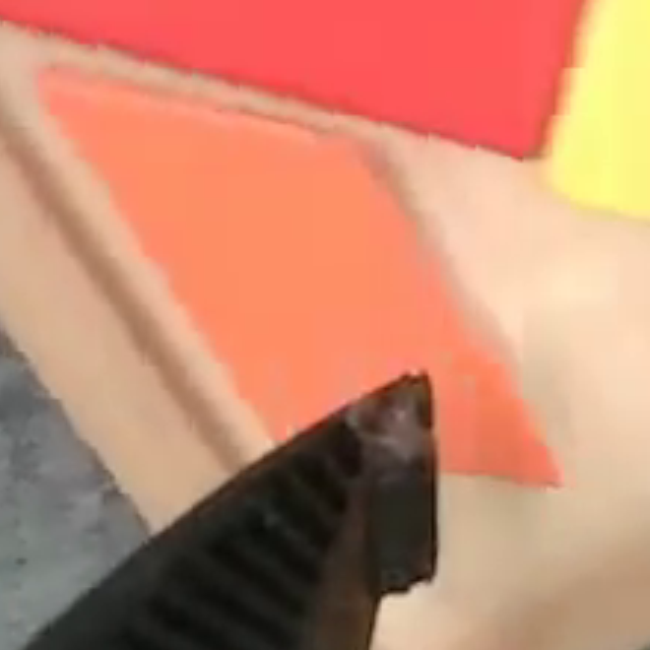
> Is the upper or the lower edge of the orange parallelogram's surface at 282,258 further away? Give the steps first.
Normal (right, down, forward): x=0.10, y=0.30, z=-0.95
Result: The lower edge.
